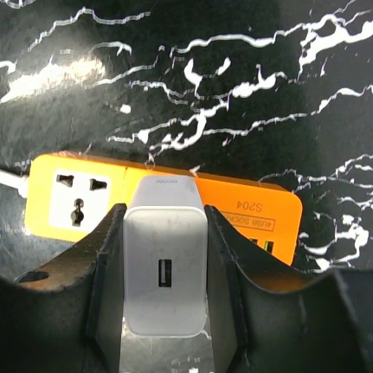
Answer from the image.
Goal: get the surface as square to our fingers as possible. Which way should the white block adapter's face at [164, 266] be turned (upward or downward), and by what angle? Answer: Turn it 43 degrees downward.
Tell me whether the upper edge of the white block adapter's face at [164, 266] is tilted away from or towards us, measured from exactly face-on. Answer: Towards us.
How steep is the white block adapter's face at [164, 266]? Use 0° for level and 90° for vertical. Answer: 1 degree.
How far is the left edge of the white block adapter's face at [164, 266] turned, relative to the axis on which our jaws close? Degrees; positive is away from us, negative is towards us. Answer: 2
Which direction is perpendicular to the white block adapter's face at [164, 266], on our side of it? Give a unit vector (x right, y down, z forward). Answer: x=0.01, y=0.17, z=-0.99
